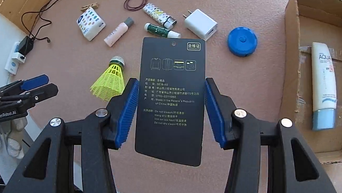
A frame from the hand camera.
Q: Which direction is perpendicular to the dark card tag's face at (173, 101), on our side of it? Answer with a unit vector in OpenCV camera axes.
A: [-0.14, -0.05, -0.99]
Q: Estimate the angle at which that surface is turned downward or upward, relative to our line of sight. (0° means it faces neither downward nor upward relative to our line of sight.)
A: 1° up
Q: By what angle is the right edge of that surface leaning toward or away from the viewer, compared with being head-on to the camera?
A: 7° toward
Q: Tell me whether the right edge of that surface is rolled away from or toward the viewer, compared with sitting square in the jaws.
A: toward
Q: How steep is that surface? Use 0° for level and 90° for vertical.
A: 9°
